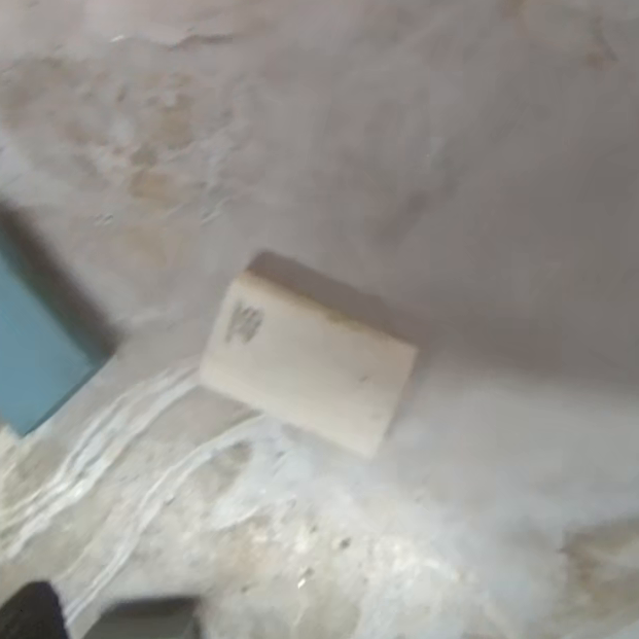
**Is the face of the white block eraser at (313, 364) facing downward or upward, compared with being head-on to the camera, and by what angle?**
13 degrees downward

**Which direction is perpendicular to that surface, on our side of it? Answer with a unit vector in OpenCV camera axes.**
(-0.13, 0.16, -0.98)

